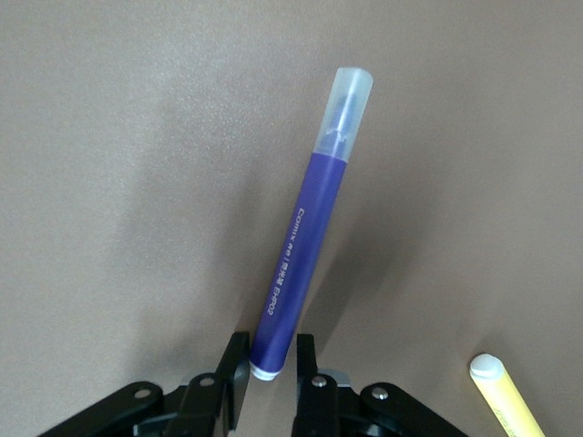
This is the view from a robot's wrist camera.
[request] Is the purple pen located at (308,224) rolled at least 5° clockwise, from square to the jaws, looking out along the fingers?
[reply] Yes.
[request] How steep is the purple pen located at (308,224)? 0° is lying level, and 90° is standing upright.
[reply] 1°.
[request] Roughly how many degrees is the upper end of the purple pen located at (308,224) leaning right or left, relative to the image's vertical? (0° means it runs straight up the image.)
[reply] 17° right.
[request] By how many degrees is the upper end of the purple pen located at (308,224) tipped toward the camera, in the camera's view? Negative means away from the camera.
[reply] 4
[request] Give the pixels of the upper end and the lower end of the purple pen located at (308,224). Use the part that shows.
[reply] (356,67) and (260,379)
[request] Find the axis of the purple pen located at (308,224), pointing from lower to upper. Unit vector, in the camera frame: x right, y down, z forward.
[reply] x=0.29, y=-0.95, z=-0.06
